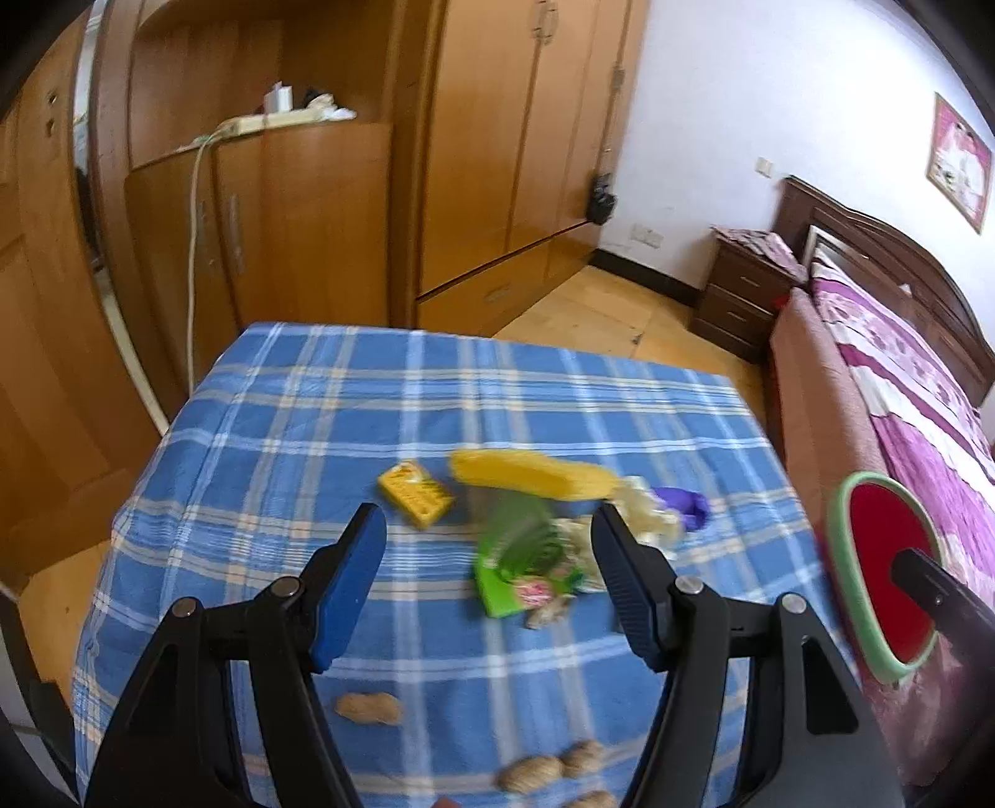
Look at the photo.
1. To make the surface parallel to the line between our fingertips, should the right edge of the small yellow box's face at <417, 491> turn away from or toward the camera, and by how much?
Turn it 8 degrees toward the camera.
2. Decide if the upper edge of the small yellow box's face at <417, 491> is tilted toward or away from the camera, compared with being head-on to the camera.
Away from the camera.
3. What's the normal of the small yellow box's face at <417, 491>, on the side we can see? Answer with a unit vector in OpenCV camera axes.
x=0.16, y=-0.70, z=-0.70
